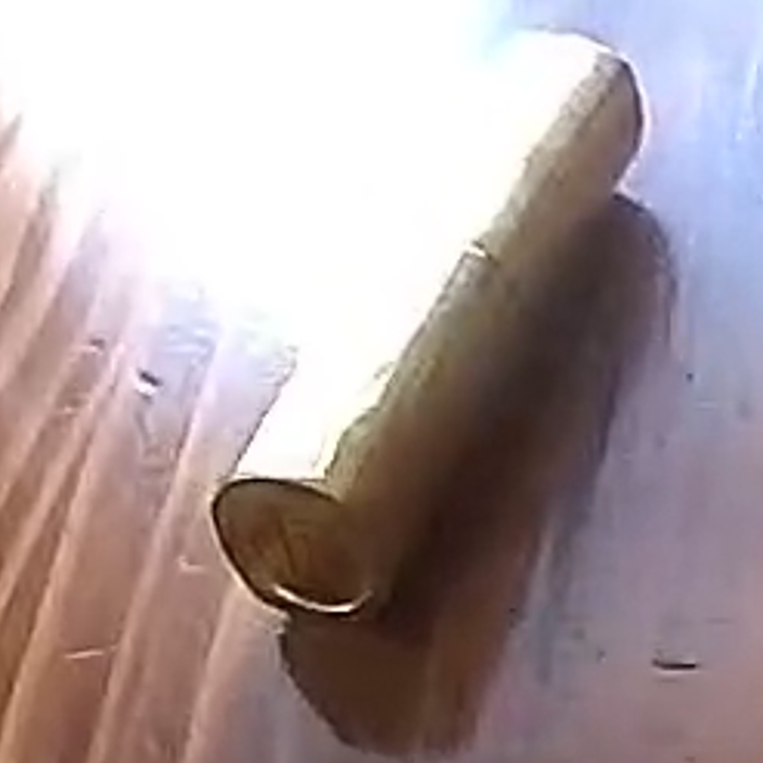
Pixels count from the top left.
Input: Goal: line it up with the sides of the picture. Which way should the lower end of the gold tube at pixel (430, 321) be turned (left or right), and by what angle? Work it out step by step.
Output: Ends: lower (279, 608); upper (601, 45)
Result: turn it 30 deg right
